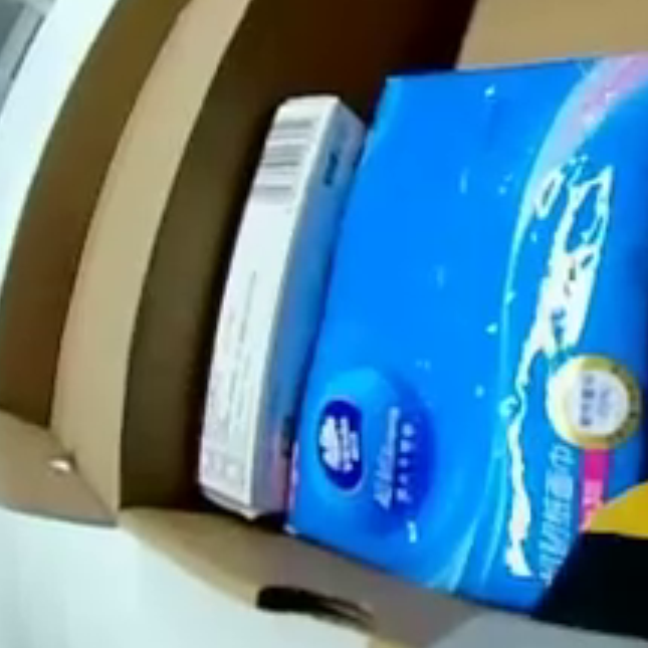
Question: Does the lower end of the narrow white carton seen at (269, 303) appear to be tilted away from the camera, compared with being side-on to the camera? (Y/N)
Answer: N

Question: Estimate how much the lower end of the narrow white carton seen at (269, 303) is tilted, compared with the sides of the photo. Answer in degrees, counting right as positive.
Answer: -13

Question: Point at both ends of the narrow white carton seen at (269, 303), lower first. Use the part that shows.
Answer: (237, 516) and (334, 97)

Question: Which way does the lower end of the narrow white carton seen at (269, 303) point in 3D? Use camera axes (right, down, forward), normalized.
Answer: (-0.24, 0.96, -0.15)

